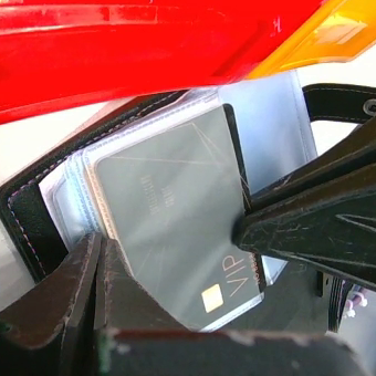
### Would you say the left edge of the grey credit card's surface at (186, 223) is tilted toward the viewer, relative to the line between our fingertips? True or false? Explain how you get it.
Normal (right, down, forward): x=0.62, y=0.16, z=-0.77
Line between the fingertips: x=0.99, y=0.01, z=0.15
Result: True.

